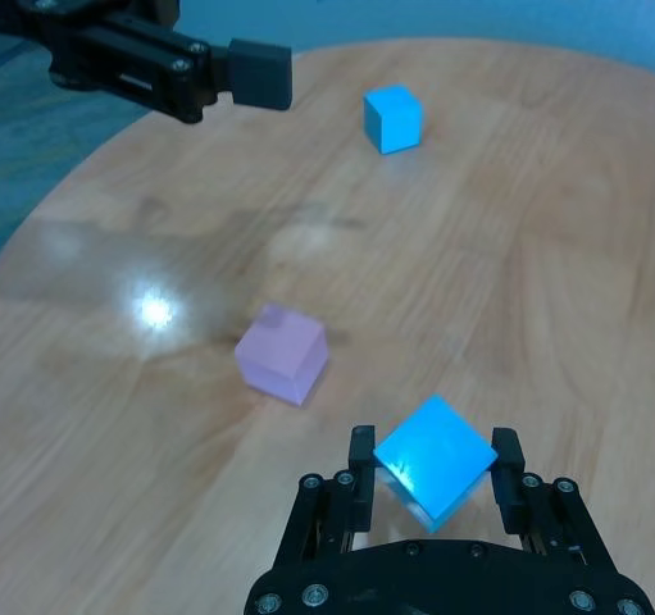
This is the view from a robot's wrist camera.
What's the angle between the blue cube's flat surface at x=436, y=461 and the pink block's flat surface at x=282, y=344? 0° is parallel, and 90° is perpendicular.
6°
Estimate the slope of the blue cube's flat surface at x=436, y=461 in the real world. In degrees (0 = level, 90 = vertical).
7°
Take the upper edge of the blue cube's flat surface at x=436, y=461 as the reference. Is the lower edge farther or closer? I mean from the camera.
closer
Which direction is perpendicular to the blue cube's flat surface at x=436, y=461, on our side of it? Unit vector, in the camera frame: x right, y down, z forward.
x=-0.16, y=-0.52, z=-0.84
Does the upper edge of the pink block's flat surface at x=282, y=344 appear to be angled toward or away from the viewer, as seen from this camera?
away from the viewer
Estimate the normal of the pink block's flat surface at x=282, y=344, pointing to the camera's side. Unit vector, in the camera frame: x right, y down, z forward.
x=-0.07, y=-0.57, z=-0.82
